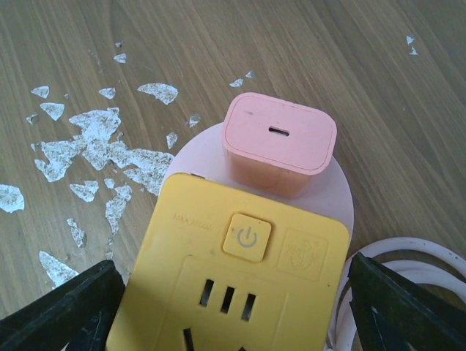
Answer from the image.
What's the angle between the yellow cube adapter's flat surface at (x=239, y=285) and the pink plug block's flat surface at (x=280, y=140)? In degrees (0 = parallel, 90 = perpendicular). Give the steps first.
Normal (right, down, forward): [-0.03, -0.21, -0.98]
Other normal: [-0.04, -0.25, -0.97]
Result: 2 degrees
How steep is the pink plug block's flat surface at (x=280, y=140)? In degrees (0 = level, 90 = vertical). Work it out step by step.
Normal (right, down, forward): [-0.04, -0.25, -0.97]
Up: [-0.04, -0.22, -0.97]
Result: 2 degrees
